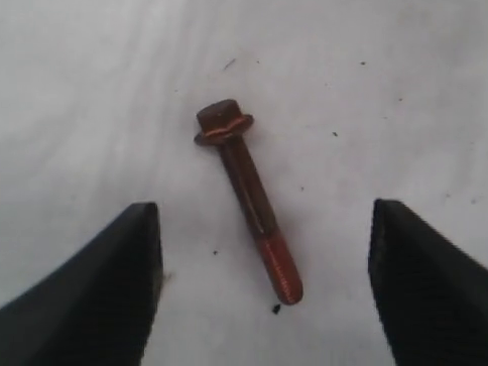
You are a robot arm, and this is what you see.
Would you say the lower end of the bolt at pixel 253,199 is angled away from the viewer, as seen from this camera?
yes
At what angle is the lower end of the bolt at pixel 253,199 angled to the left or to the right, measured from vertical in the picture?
right by 22 deg
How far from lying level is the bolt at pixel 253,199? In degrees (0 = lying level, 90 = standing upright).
1 deg
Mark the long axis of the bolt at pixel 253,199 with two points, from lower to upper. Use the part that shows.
295,303 and 213,103
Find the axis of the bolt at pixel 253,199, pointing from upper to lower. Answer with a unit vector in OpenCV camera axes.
x=0.37, y=0.89, z=0.27
